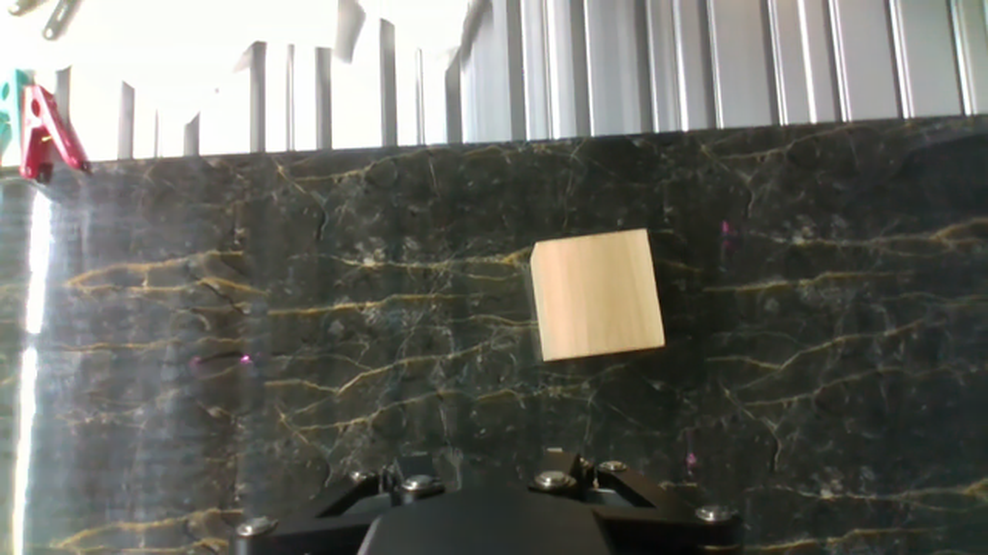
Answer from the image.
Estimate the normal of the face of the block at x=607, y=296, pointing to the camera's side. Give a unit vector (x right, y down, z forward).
(-0.05, -0.11, -0.99)
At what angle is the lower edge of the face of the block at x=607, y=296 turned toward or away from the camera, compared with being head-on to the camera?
5 degrees toward.
